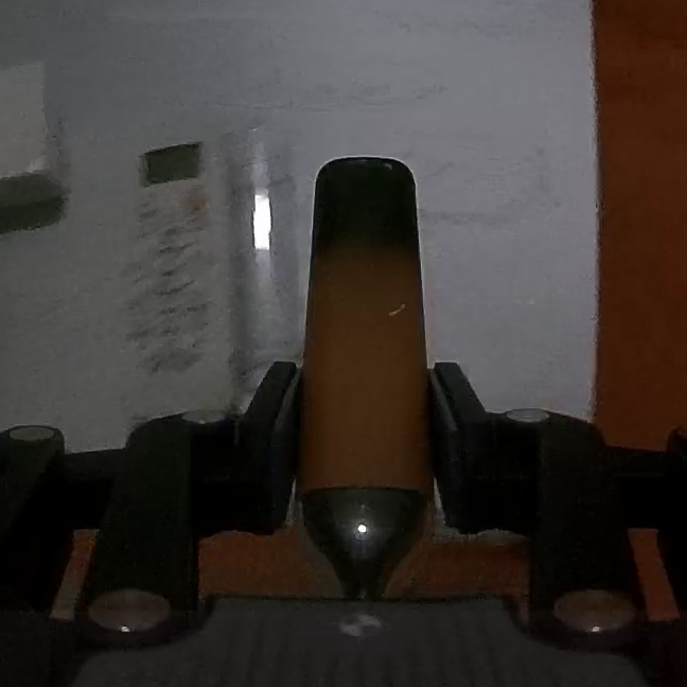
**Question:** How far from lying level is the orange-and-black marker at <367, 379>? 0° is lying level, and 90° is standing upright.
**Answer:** 22 degrees

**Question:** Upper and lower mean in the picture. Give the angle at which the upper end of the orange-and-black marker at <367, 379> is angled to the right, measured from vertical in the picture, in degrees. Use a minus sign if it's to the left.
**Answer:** 1

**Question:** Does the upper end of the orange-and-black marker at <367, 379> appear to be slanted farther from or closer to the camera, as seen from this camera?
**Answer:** farther from the camera

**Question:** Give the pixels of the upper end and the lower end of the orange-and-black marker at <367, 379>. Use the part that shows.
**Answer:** <370, 158> and <364, 598>

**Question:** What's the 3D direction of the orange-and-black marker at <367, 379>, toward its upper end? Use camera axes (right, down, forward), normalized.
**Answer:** (0.03, -0.85, 0.53)

